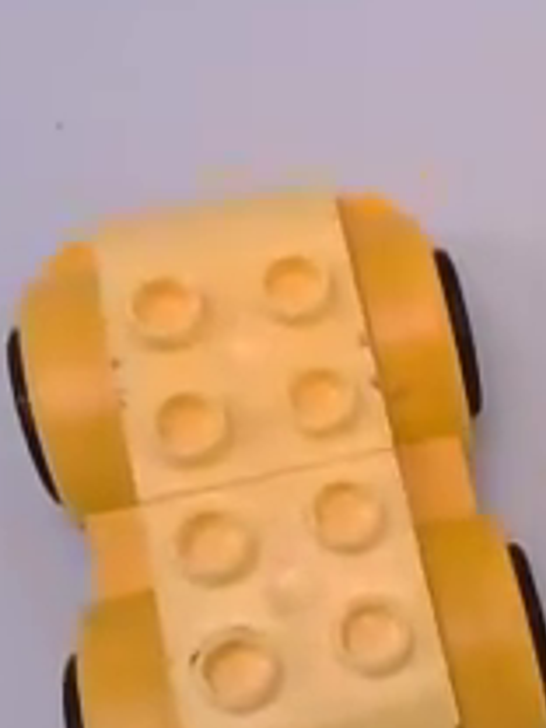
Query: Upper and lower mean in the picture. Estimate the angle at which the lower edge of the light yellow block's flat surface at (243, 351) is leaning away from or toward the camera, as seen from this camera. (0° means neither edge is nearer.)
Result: 23 deg toward
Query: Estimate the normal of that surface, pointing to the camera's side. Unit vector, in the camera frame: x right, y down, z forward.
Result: [-0.13, -0.38, -0.92]
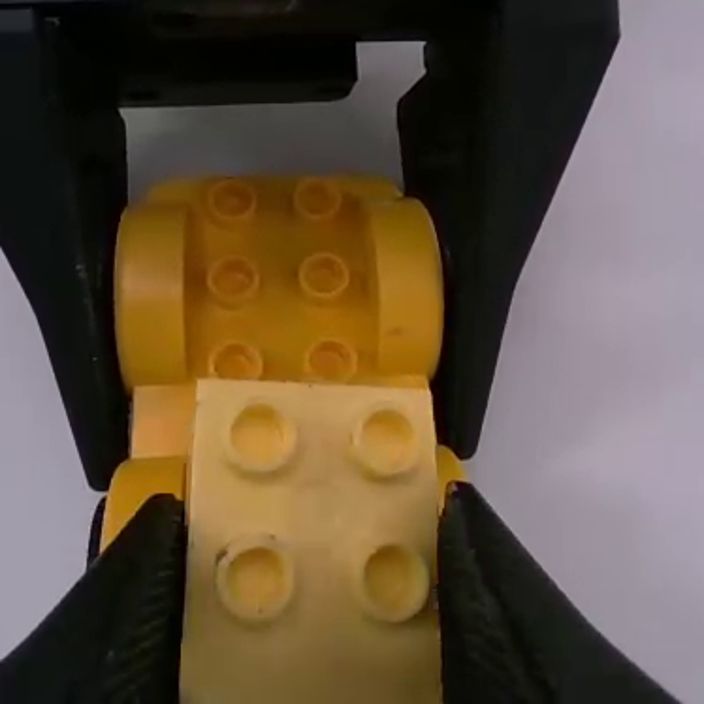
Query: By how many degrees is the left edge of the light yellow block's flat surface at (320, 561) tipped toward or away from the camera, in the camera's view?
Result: 7 deg toward
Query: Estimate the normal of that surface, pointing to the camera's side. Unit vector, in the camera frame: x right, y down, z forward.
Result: [0.16, -0.24, -0.96]
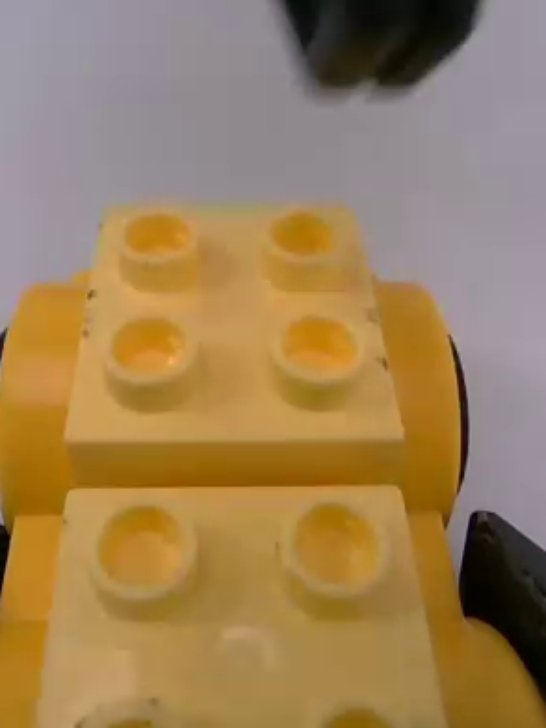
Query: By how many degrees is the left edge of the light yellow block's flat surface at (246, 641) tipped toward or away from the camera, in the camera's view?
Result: 0 deg
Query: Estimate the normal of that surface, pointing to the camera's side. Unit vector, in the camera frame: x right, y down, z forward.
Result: [0.04, -0.56, -0.82]
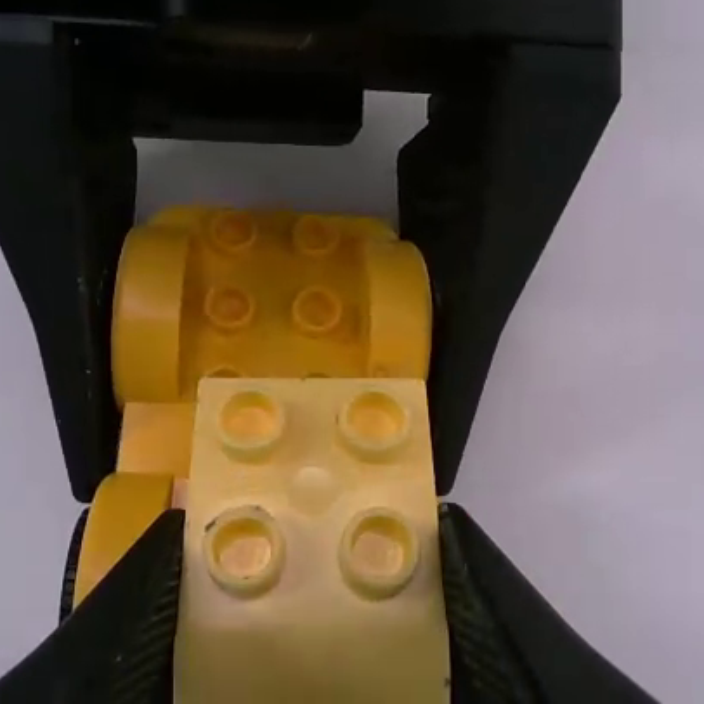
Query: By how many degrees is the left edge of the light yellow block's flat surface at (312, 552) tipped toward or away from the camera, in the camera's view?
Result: 4 deg toward
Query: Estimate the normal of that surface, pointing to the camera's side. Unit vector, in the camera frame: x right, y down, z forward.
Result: [0.11, -0.44, -0.89]
